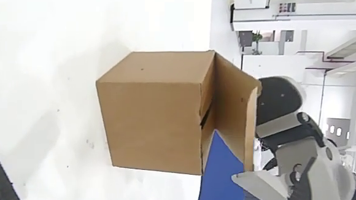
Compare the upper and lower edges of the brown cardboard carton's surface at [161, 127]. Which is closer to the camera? The upper edge.
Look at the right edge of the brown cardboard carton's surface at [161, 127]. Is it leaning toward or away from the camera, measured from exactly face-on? Toward the camera.
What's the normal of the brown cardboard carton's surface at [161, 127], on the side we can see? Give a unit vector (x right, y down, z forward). x=-0.20, y=0.40, z=-0.89
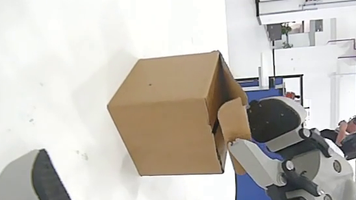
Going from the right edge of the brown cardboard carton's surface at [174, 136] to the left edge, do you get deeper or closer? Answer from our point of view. Deeper.
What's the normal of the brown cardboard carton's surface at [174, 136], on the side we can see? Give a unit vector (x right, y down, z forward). x=-0.25, y=0.49, z=-0.84
